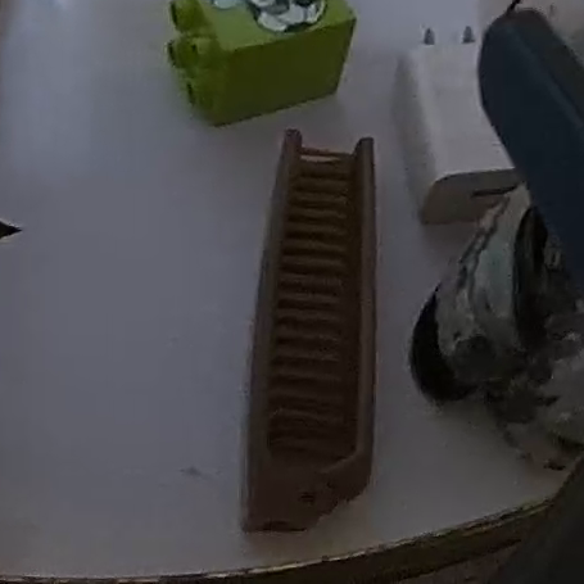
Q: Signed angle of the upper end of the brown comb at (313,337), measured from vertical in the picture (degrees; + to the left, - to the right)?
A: -7
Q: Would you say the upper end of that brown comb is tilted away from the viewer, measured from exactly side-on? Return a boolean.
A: true
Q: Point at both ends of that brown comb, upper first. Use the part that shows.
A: (332,133) and (283,535)
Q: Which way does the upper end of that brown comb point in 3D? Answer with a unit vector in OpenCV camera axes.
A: [0.09, -0.86, 0.51]
